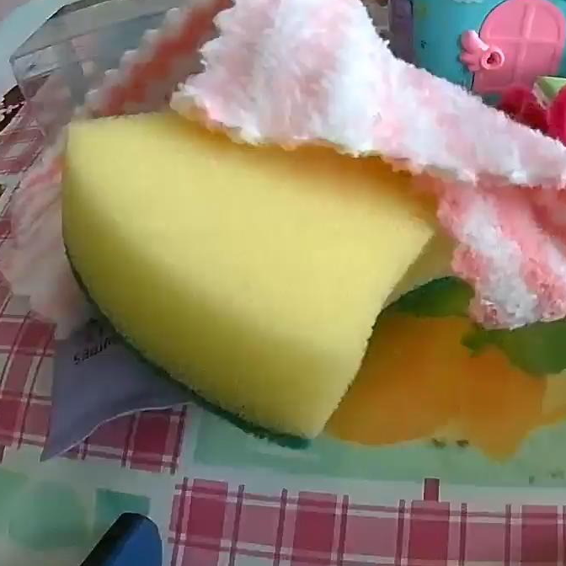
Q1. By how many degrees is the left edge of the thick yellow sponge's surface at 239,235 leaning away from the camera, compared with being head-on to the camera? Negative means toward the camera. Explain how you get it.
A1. Normal (right, down, forward): (0.10, -0.52, -0.85)
Result: -2

